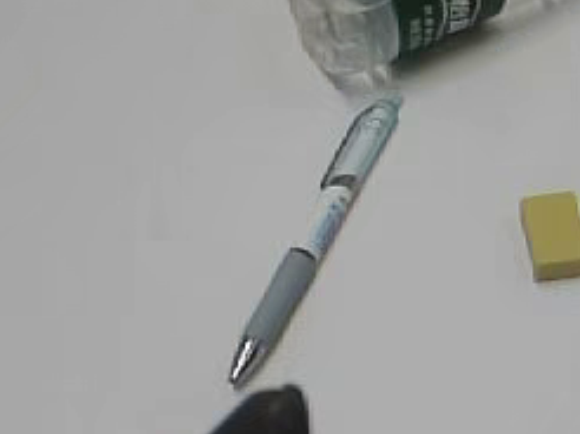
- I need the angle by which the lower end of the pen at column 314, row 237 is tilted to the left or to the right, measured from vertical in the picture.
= 28° left
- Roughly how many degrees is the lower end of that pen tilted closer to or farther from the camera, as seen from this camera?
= 37° closer
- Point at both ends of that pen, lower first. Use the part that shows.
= column 234, row 387 and column 391, row 92
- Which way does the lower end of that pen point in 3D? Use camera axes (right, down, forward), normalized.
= x=-0.39, y=0.71, z=-0.59
